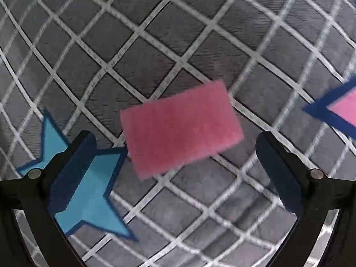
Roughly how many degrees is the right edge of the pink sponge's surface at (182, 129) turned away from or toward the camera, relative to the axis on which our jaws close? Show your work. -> Normal (right, down, forward): [0.02, 0.08, -1.00]
Line between the fingertips: [1.00, 0.00, 0.02]
Result: 0°.
